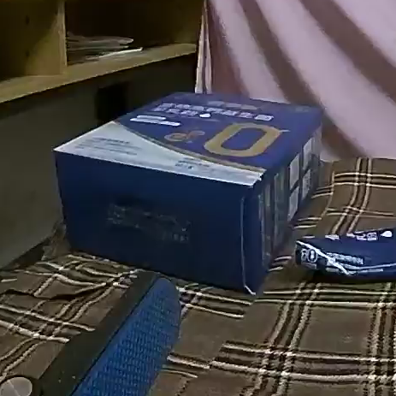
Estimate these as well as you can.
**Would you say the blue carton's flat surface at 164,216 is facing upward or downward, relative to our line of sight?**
Down

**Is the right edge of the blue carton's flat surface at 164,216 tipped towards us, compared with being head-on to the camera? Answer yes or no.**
Yes

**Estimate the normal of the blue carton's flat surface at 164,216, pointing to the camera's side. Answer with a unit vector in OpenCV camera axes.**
(-0.44, 0.34, -0.83)

